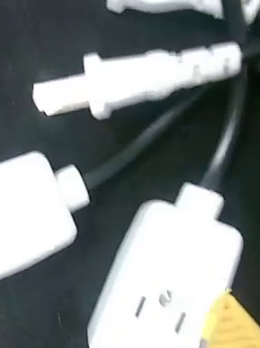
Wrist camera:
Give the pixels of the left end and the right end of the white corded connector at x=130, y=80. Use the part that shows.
x=33, y=101 and x=241, y=57

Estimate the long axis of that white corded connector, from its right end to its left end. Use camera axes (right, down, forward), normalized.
x=-0.97, y=0.17, z=-0.17

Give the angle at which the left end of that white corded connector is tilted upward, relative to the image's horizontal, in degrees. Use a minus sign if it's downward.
-12

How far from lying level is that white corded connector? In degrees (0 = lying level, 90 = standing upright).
2 deg

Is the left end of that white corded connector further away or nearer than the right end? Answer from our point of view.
nearer

